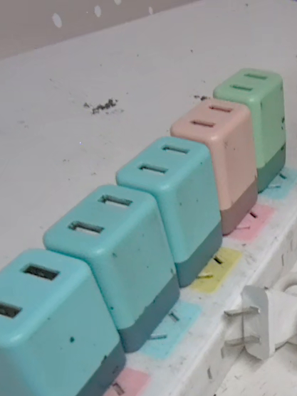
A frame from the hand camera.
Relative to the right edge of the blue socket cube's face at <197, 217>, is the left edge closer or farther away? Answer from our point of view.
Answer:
Closer
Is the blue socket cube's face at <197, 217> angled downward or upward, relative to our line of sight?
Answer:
Down
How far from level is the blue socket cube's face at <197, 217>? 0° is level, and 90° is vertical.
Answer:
89°
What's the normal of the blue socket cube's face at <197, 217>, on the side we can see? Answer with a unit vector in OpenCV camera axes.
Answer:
[0.82, 0.12, -0.56]
